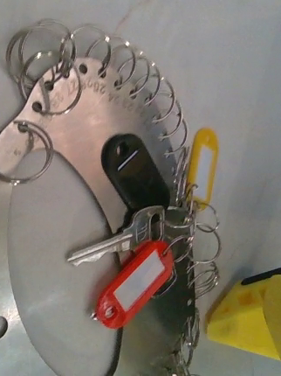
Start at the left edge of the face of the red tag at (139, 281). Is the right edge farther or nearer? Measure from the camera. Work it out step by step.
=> Normal (right, down, forward): (0.68, 0.09, -0.73)
Result: Farther.
